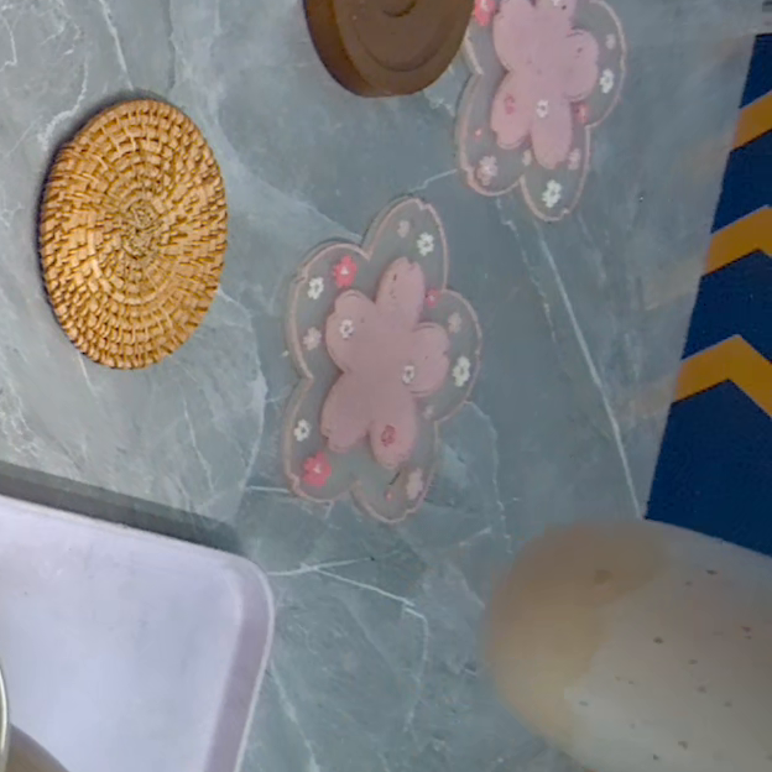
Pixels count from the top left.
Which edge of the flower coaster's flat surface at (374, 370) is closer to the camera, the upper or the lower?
Upper
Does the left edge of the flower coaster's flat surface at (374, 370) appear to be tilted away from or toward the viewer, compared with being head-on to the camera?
Toward
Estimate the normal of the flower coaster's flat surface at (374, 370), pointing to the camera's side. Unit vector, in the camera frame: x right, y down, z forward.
[0.88, 0.16, -0.44]
